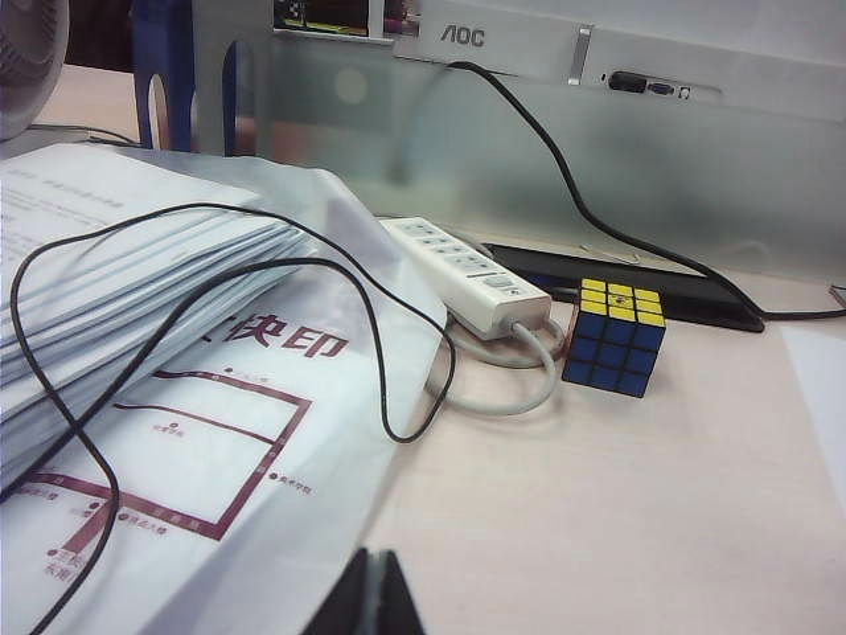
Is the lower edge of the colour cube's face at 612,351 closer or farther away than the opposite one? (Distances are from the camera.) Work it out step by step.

Normal (right, down, forward): [-0.24, 0.46, -0.86]
Result: farther away

